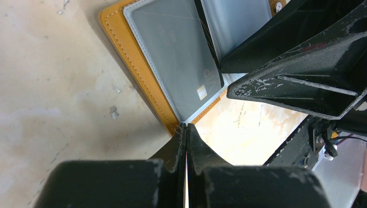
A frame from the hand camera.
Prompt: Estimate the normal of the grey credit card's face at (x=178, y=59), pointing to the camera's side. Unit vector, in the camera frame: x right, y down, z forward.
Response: [0.60, 0.17, -0.78]

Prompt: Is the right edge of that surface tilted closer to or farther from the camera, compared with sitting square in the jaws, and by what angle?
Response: 38° farther from the camera

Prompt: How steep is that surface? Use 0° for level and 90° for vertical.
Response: 2°

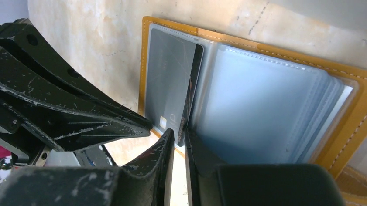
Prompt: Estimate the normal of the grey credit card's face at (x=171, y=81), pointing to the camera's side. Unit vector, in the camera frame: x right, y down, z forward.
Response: [-0.72, 0.14, -0.68]

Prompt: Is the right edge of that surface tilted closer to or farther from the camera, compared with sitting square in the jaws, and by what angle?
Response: 46° closer to the camera

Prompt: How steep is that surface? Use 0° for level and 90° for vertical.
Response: 2°

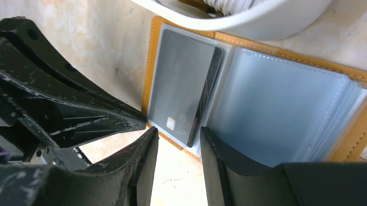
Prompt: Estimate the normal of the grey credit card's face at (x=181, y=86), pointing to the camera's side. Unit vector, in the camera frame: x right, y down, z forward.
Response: [-0.59, 0.18, -0.79]

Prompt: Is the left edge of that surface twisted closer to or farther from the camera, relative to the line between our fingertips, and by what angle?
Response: 36° farther from the camera

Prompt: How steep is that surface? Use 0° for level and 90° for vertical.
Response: 1°

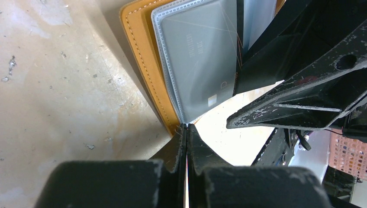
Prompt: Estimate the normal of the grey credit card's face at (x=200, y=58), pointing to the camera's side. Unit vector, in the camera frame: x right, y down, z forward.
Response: [0.49, 0.51, -0.71]

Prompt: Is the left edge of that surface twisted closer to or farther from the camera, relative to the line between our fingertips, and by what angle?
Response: 30° closer to the camera

